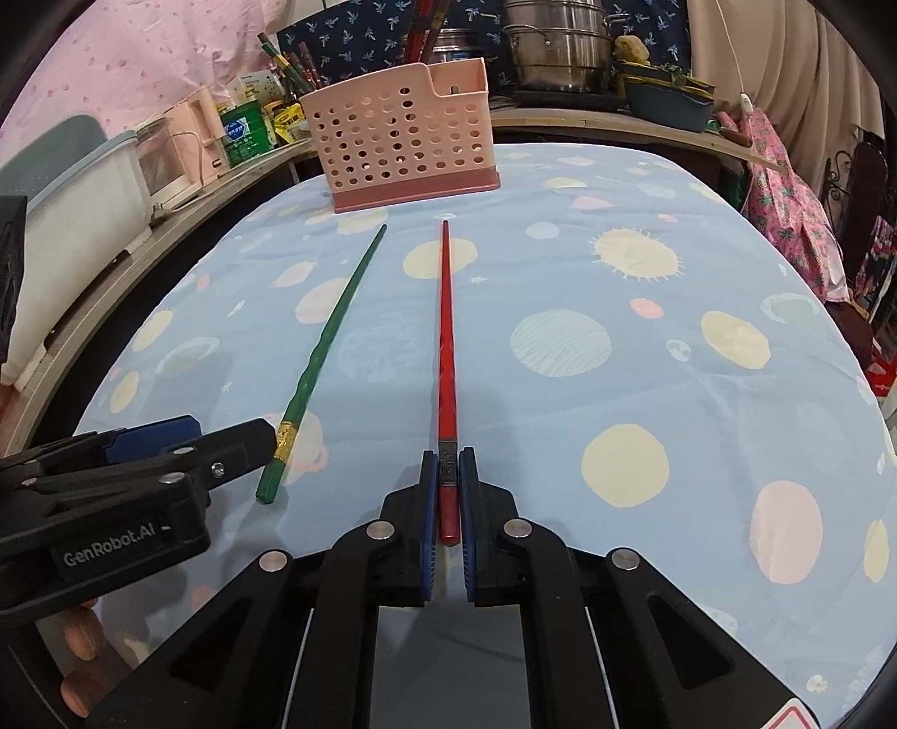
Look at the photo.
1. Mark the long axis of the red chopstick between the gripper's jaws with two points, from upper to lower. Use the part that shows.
(445, 221) and (449, 545)
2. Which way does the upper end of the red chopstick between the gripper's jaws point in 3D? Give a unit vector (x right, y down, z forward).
x=-0.01, y=-0.72, z=0.70
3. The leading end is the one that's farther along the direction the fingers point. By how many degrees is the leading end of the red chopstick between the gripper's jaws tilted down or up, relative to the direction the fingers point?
33° up
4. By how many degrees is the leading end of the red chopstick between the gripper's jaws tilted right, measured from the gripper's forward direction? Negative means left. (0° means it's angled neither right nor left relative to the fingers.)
-1
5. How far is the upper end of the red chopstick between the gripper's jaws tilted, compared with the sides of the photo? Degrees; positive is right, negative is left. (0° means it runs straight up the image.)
-1
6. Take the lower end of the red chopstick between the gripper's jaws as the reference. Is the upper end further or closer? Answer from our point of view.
Further
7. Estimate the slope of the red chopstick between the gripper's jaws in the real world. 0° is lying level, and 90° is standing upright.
1°
